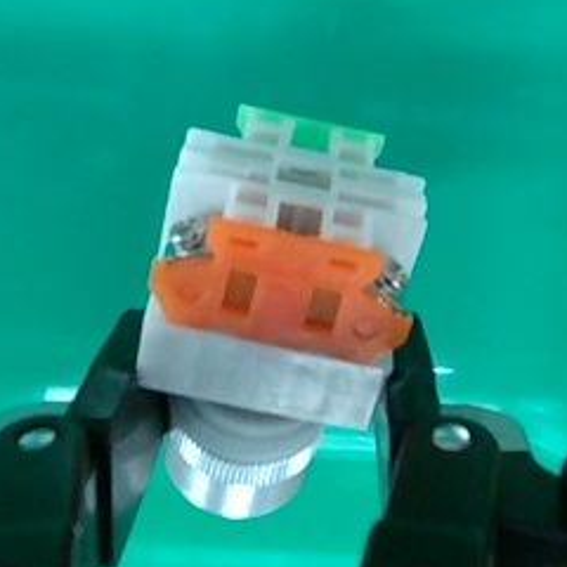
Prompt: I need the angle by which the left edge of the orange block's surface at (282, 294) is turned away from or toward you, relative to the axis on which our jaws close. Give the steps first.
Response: Normal (right, down, forward): [-0.14, 0.58, -0.80]
Line between the fingertips: [1.00, -0.01, -0.05]
Result: away by 6 degrees

